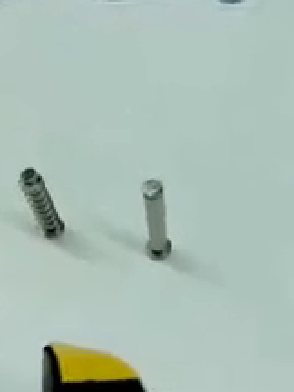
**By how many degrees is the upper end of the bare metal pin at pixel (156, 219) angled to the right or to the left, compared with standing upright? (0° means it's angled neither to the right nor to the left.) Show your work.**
Ends: upper (151, 179); lower (159, 259)
Axis, lower to upper (right, down, forward): [-0.11, -0.65, -0.75]
Up: [-0.11, -0.64, -0.76]
Result: 0 degrees

